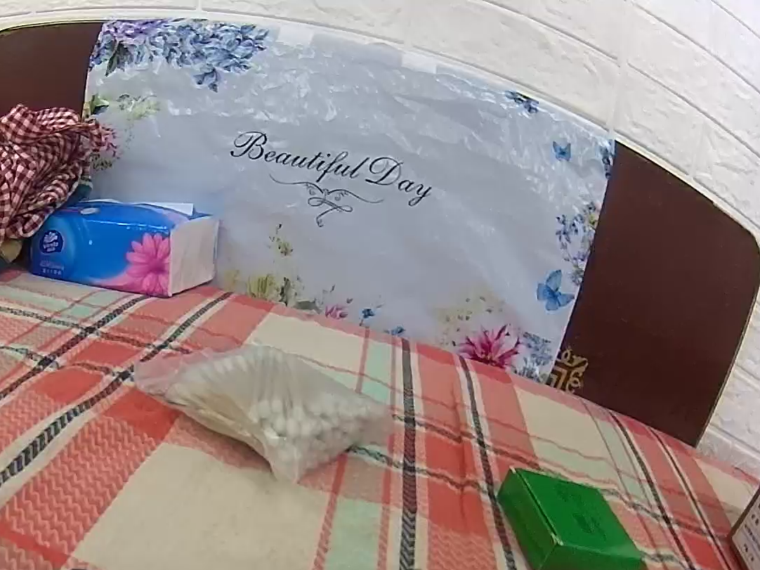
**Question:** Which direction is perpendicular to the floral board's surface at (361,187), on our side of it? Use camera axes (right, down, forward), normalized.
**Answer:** [0.01, 0.16, -0.99]

